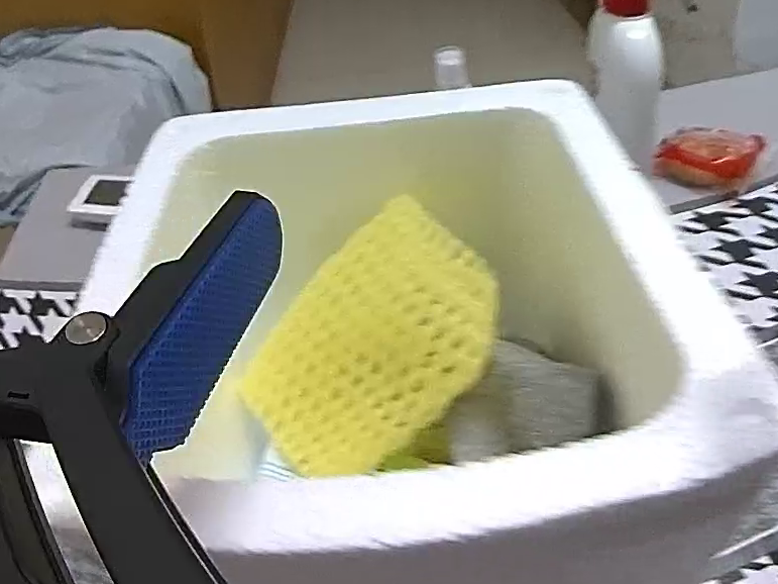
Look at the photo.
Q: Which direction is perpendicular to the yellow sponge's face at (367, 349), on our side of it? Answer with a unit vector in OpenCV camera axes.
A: x=-0.46, y=-0.30, z=-0.83
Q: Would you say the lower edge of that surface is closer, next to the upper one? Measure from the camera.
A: yes
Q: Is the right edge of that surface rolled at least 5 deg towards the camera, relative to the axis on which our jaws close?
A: yes
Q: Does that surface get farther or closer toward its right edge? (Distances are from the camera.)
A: closer
